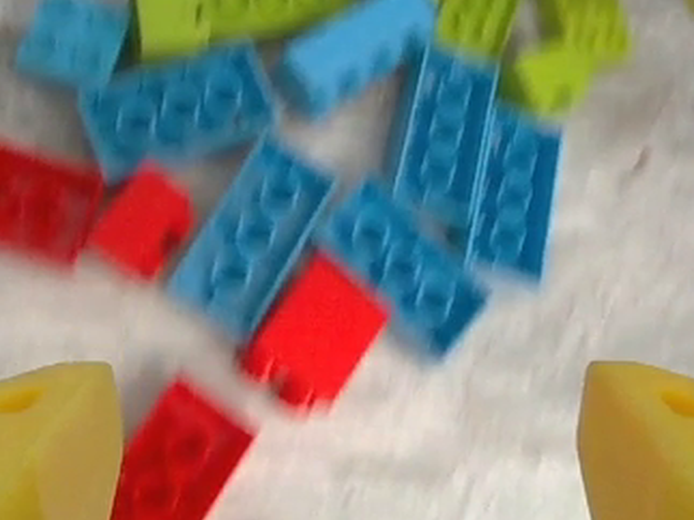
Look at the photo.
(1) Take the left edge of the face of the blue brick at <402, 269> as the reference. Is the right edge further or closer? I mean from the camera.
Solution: further
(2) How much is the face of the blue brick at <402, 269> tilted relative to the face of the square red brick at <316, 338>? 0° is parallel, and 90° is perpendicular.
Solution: 4 deg
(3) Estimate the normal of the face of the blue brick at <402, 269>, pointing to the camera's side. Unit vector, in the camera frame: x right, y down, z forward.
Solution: (0.26, -0.15, -0.95)
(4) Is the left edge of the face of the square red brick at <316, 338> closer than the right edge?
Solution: yes
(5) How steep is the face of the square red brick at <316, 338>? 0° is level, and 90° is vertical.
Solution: 1 deg
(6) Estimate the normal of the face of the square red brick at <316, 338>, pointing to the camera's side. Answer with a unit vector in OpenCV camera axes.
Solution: (0.31, -0.17, -0.93)
